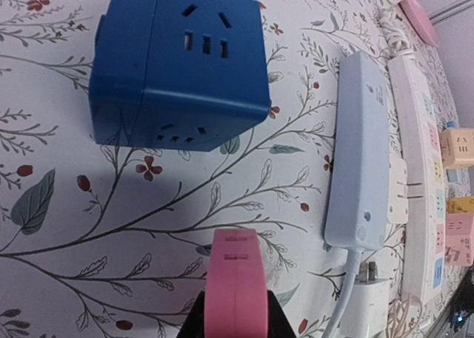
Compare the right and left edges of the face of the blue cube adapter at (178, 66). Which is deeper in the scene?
right
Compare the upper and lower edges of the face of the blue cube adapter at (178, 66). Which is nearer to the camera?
lower
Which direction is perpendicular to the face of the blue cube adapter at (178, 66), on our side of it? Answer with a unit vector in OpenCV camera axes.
(0.47, -0.13, -0.87)
